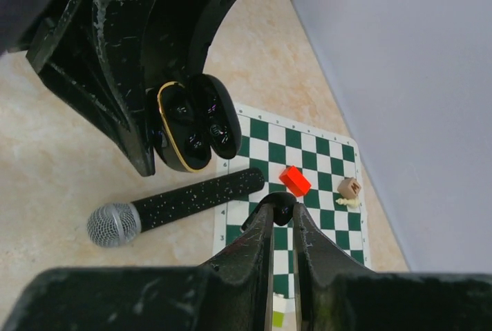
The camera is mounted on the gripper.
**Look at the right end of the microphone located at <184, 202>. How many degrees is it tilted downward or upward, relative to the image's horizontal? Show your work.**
Ends: right <263, 175>; left <88, 234>
Result: 18° up

